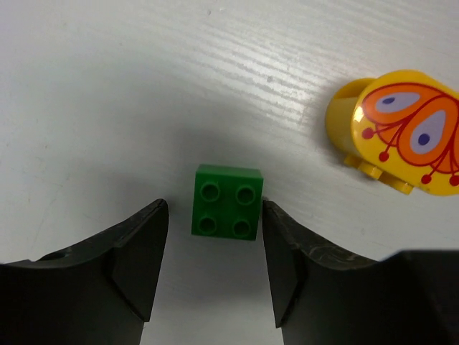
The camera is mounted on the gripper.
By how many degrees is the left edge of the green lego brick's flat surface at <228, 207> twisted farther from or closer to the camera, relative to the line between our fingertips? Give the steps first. Normal (right, down, forward): [0.00, 0.20, -0.98]
Line between the fingertips: [1.00, 0.00, 0.01]
Result: 1° farther
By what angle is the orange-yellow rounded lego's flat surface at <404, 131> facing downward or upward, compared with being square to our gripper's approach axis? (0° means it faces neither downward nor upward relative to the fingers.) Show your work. Normal (right, down, forward): [-0.01, 0.22, -0.98]
Fingers: [0.00, -0.77, 0.64]
Result: 38° up
